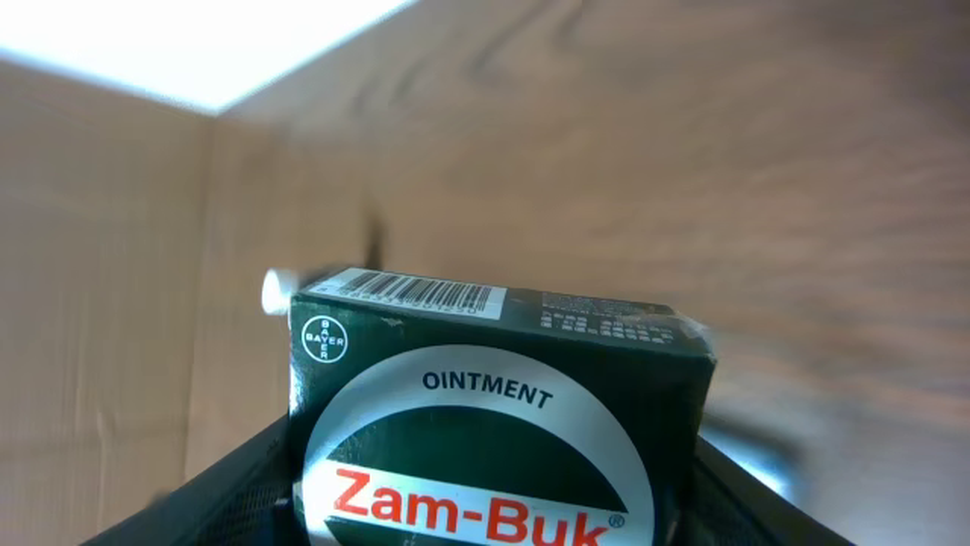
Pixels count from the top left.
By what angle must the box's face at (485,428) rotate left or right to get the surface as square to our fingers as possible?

Turn it right by 6°

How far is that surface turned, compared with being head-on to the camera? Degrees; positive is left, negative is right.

6

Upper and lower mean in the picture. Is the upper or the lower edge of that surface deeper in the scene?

Lower

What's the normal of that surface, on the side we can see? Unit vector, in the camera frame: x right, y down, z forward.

(-0.10, 0.14, -0.98)

